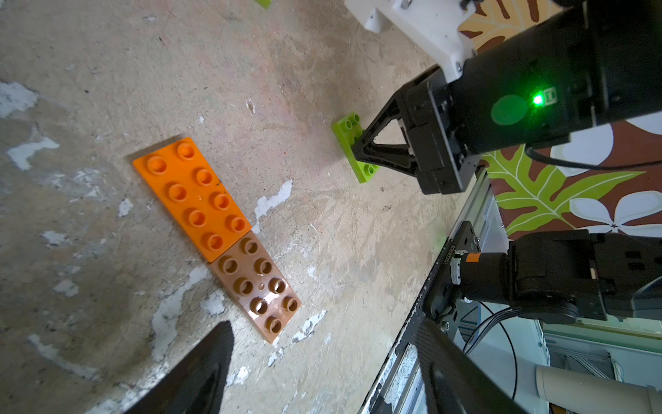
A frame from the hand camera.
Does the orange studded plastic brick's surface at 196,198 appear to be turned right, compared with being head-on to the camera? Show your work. Normal (right, down, forward): (0.62, -0.13, -0.77)
Result: Yes.
